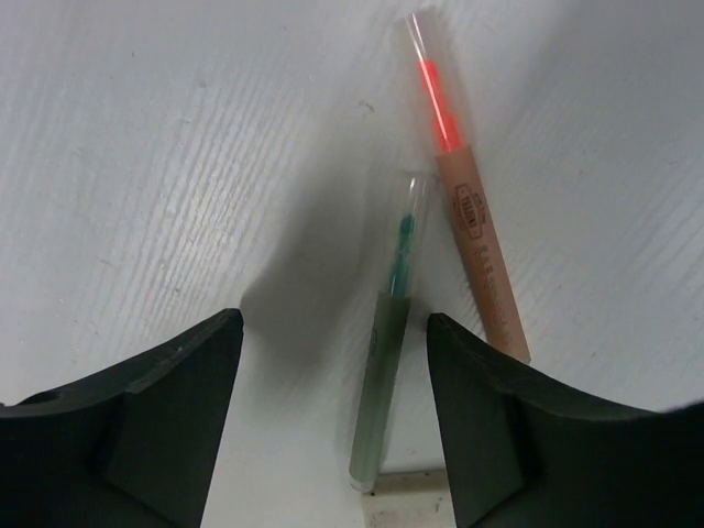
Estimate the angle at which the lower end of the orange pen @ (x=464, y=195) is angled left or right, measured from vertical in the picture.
Right by 16°.
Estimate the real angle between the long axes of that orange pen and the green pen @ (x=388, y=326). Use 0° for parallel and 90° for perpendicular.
28°.
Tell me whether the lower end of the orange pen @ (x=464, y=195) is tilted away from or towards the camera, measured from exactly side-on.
Away.
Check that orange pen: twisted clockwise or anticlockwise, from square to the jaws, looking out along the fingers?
Anticlockwise.
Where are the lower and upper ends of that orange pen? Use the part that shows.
(x=513, y=365) and (x=411, y=14)
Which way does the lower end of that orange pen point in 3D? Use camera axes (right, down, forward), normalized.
(0.34, 0.91, 0.23)
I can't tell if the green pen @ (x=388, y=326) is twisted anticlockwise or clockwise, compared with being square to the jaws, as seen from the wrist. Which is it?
Clockwise.
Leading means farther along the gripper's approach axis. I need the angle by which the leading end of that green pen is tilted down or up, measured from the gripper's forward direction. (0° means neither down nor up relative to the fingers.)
Up by 54°.
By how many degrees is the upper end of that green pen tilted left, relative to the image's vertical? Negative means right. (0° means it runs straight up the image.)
-10
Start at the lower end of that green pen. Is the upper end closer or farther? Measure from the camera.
Closer.
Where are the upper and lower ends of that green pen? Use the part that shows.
(x=414, y=172) and (x=359, y=491)
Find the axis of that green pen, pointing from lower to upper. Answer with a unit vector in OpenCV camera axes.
(0.14, -0.96, -0.24)
